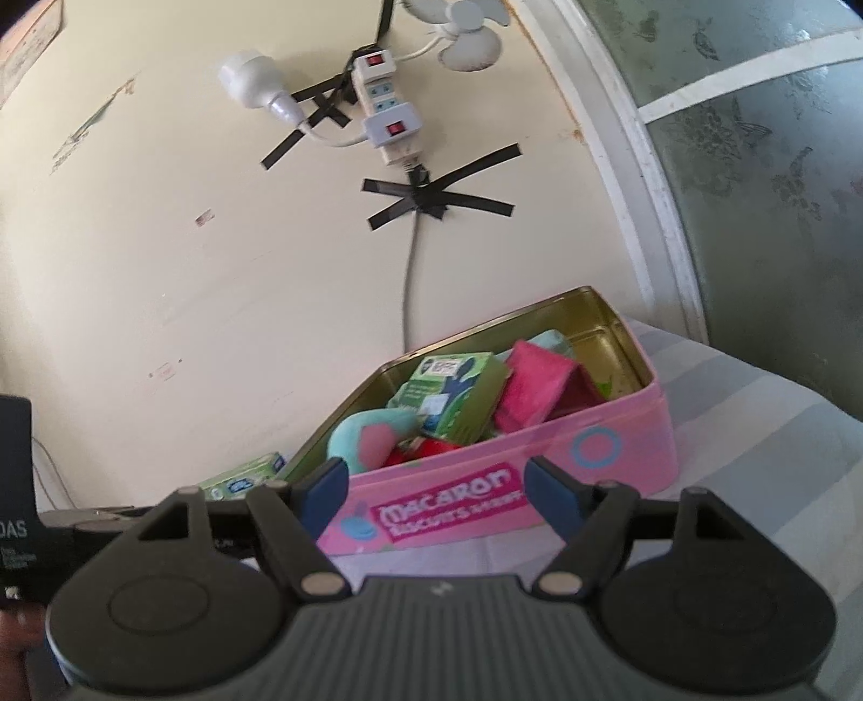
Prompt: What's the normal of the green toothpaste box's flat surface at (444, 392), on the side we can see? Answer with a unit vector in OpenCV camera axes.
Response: x=-0.73, y=-0.58, z=-0.37

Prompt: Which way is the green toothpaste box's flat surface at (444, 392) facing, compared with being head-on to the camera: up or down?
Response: Up

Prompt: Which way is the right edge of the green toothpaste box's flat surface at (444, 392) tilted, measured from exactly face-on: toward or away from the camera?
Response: Toward

